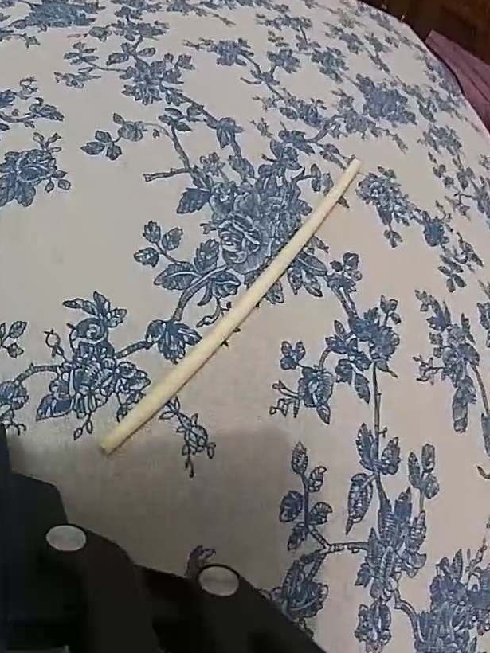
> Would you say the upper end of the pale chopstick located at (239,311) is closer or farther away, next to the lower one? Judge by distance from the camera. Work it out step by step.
Ends: upper (358,160); lower (102,450)
Axis, lower to upper (right, down, forward): (0.53, -0.57, 0.63)
Result: Farther away.
